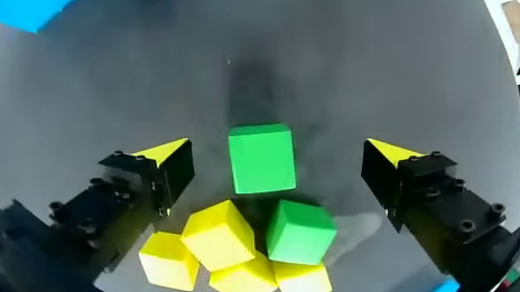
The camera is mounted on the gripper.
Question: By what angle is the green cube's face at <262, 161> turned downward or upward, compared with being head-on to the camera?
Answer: 17° down.

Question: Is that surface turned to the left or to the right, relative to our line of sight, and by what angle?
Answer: 0°.

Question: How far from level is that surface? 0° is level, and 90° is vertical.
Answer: 1°.

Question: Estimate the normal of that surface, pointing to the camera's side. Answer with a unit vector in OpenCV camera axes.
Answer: x=-0.02, y=0.22, z=-0.97

